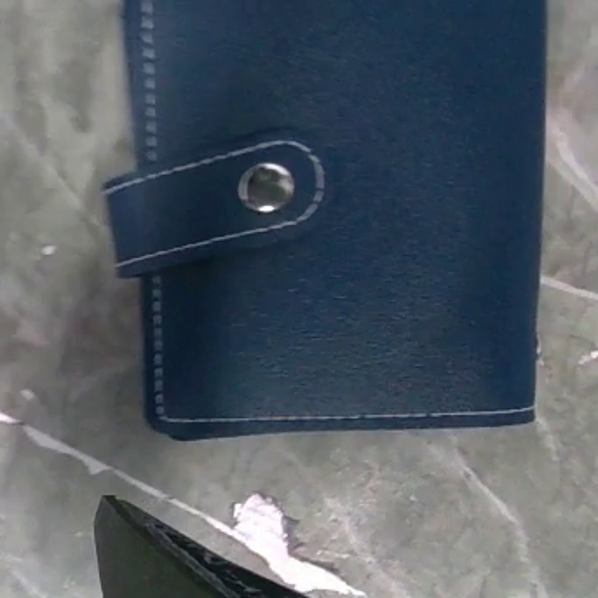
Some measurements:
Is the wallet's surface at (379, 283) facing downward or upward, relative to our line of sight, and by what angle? 0 degrees
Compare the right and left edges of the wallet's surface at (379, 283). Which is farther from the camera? the right edge
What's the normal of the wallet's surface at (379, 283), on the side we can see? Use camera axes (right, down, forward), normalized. (0.20, 0.01, -0.98)
